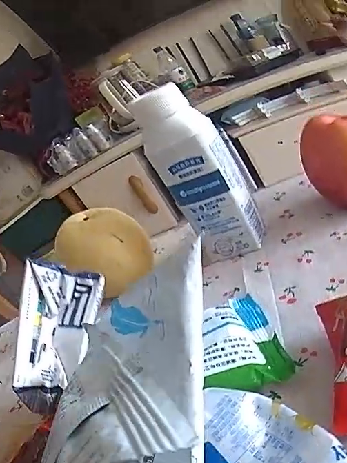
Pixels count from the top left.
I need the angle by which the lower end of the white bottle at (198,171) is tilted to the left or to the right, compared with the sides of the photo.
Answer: To the right by 29 deg.
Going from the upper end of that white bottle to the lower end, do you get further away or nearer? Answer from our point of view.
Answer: Further away.
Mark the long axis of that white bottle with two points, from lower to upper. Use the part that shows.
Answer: (240,255) and (149,91)
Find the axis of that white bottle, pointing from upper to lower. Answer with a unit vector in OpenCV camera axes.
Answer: (0.44, 0.86, 0.27)
